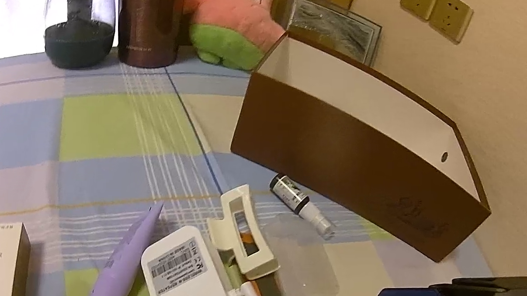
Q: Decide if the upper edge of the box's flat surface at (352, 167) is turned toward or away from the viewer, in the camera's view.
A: Toward
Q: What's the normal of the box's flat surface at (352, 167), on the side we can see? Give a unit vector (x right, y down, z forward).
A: (-0.27, 0.53, -0.80)
